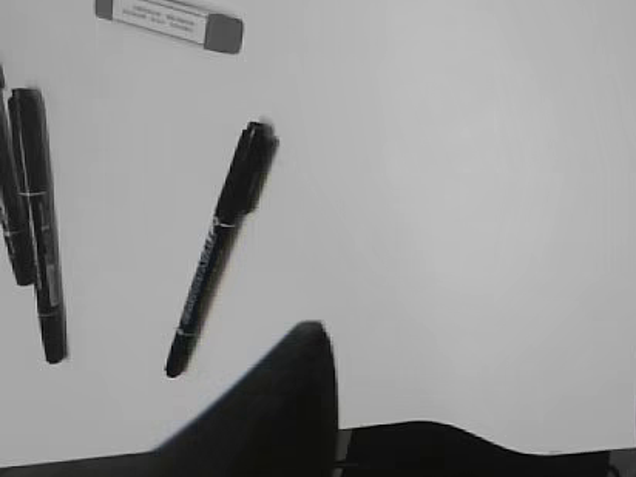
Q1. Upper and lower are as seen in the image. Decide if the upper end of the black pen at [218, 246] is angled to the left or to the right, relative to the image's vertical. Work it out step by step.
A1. Ends: upper [264, 123]; lower [169, 376]
Result: right

